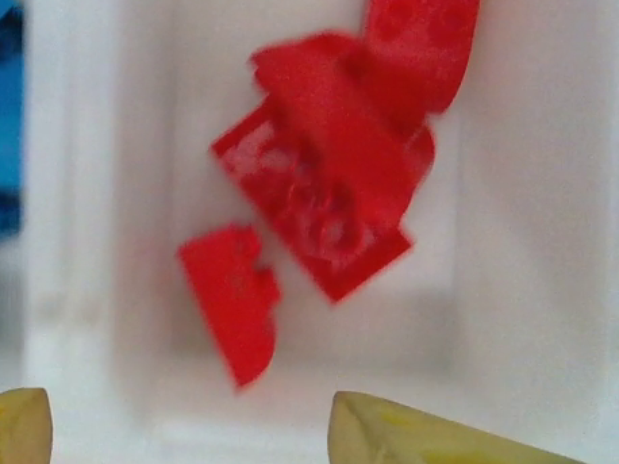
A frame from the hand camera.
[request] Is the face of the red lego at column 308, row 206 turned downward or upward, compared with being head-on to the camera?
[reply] downward
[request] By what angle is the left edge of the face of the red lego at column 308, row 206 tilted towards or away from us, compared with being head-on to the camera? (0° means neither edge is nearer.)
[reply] away from us by 4°
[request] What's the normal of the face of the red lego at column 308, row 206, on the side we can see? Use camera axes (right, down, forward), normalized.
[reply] [-0.07, 0.20, -0.98]
